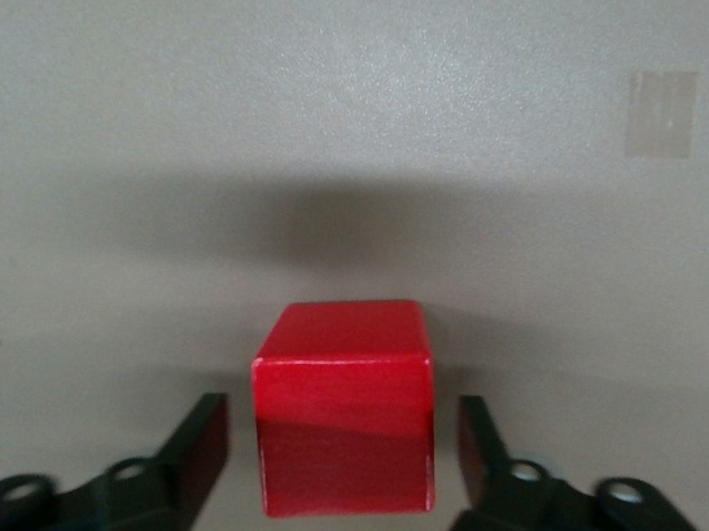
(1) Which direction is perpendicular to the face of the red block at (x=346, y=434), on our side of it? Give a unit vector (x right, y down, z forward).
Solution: (-0.05, 0.23, -0.97)
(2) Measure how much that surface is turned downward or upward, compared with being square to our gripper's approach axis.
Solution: 4 degrees down
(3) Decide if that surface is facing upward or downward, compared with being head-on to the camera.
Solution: Down
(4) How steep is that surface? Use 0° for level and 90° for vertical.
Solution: 0 degrees
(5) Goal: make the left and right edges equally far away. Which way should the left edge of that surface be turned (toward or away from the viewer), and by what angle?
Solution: Turn it 4 degrees toward the viewer
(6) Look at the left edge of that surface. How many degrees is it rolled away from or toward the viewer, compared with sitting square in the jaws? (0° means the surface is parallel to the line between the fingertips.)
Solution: 1 degree away
